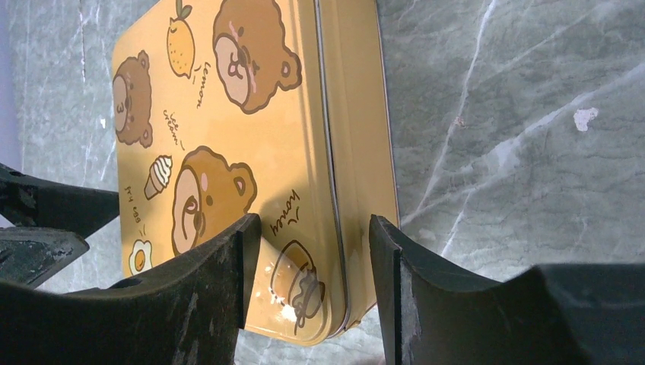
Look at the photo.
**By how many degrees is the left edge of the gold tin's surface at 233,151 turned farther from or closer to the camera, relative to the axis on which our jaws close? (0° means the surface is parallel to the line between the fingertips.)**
Farther from the camera by 35°.

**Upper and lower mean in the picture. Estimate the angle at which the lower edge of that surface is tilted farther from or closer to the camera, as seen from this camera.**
Farther from the camera by 1°.

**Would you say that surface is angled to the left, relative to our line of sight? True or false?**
True.

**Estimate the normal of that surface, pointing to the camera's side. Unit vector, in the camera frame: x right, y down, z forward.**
[-0.59, 0.07, -0.80]

